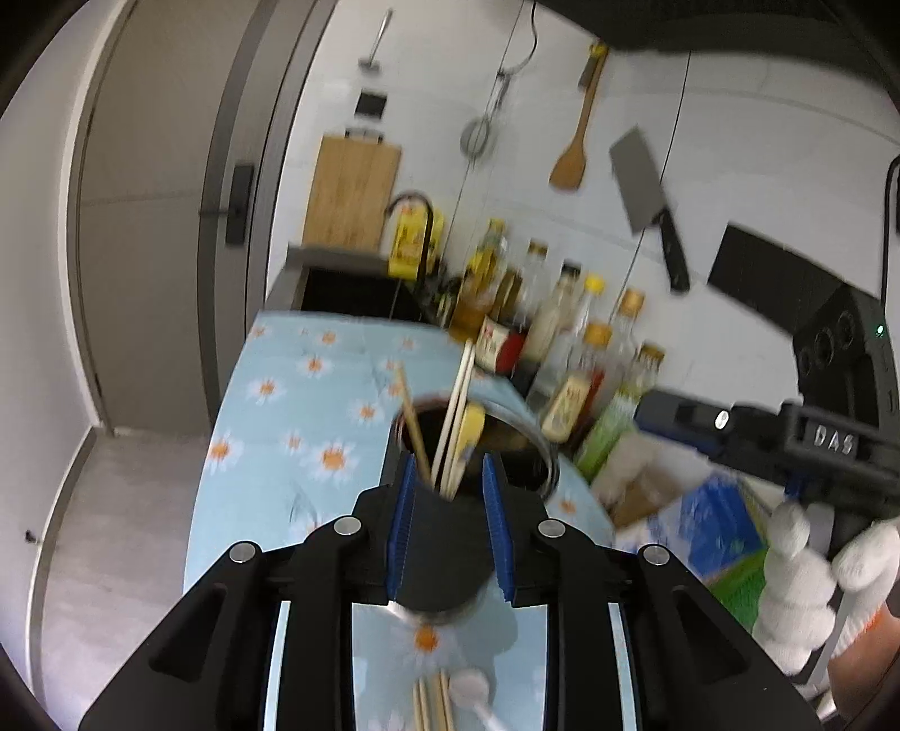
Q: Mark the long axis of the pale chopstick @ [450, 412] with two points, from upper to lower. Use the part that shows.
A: [469, 339] and [431, 486]
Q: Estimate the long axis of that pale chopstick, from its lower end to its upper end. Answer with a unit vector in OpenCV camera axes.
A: [0.25, -0.96, 0.06]
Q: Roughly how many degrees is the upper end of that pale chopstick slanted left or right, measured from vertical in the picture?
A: 15 deg right
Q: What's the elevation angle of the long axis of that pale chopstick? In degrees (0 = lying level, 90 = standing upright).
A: 59 deg
